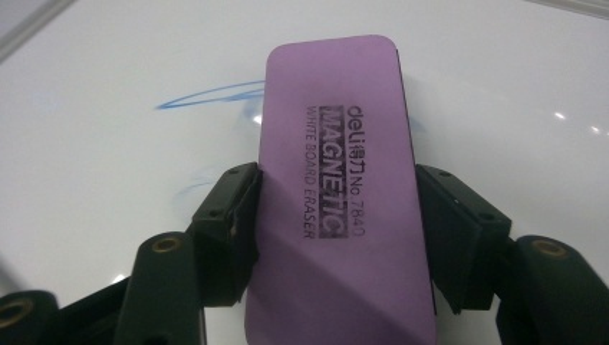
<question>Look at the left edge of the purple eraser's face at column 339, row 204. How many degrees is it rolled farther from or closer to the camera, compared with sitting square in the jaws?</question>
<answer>Farther by 9°.</answer>
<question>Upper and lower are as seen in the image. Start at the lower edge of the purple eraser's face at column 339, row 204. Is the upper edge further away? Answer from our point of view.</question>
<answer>Yep.</answer>
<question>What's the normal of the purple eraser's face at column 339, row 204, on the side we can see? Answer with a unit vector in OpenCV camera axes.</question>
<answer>[-0.14, -0.35, -0.92]</answer>
